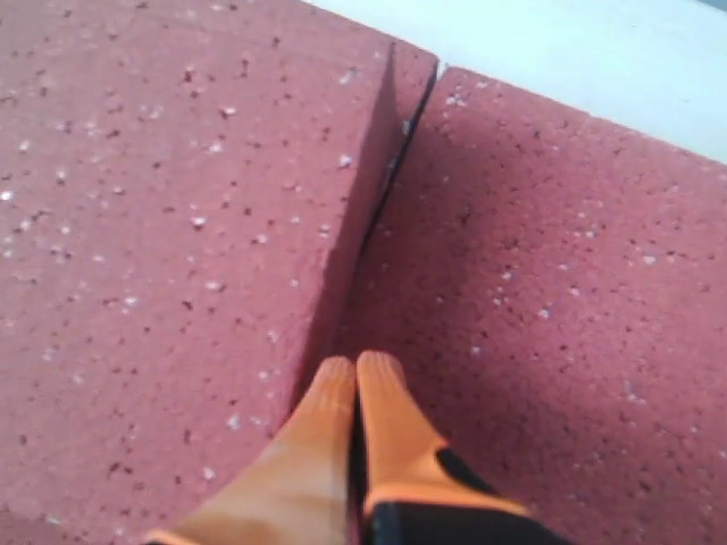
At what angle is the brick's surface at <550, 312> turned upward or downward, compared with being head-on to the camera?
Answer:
0°
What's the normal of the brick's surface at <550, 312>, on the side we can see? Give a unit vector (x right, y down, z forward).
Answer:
x=-0.08, y=-0.06, z=-0.99
